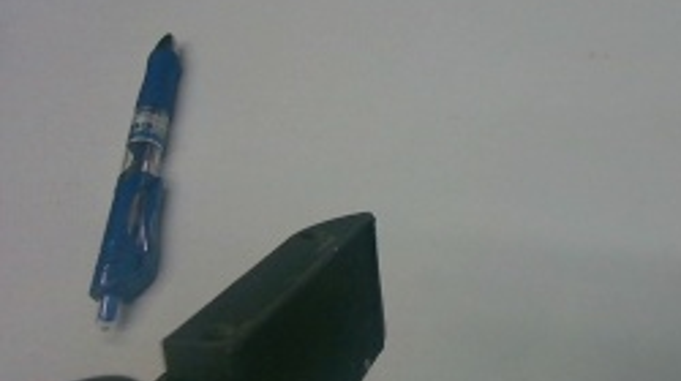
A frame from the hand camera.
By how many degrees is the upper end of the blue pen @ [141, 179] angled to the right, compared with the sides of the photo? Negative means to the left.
10
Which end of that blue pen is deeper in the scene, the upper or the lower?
upper
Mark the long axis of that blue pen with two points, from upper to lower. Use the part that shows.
[166, 35] and [115, 328]
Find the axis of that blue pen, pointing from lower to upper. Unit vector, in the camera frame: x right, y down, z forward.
(-0.06, -0.75, 0.66)
